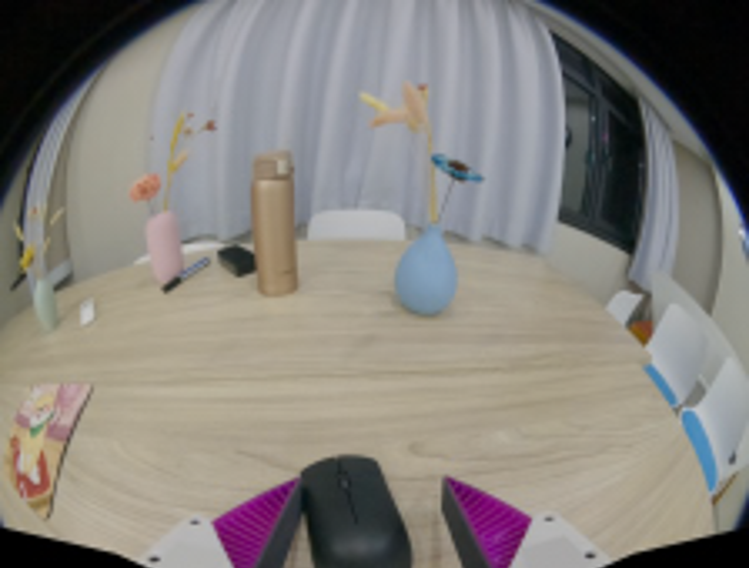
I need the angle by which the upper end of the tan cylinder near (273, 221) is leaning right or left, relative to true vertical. 1 deg left.
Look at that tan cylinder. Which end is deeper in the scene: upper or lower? The lower end.
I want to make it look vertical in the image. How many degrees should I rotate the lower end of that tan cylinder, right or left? Turn it 3 deg left.
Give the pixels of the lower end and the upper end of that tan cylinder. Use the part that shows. (279, 294) and (273, 151)
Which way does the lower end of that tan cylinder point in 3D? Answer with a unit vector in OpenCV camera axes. [-0.07, 0.91, 0.40]
